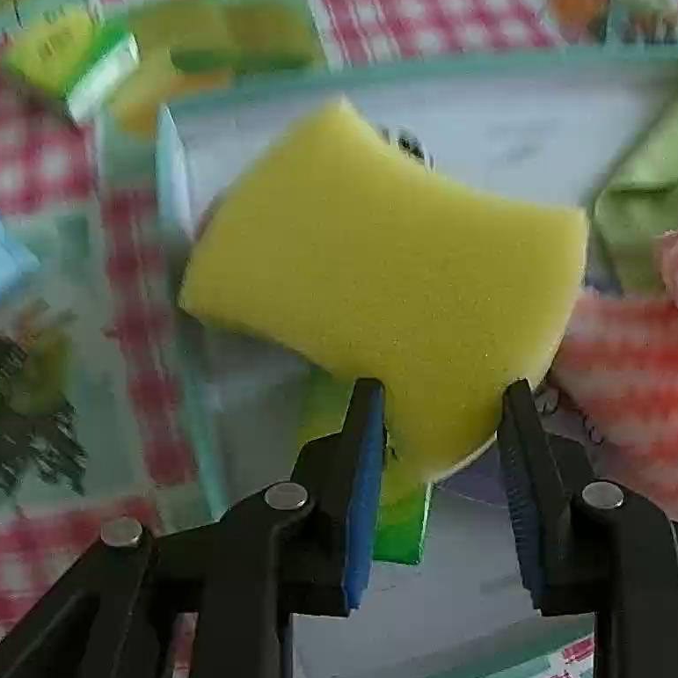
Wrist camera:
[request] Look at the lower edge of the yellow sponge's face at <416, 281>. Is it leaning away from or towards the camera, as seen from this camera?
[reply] Towards the camera
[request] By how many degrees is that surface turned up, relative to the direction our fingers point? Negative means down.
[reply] 34
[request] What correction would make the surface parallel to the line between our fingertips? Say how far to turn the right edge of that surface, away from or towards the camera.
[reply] Turn it 5° away from the camera
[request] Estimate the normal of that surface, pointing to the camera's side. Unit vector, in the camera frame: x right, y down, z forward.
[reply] x=-0.24, y=-0.18, z=-0.95
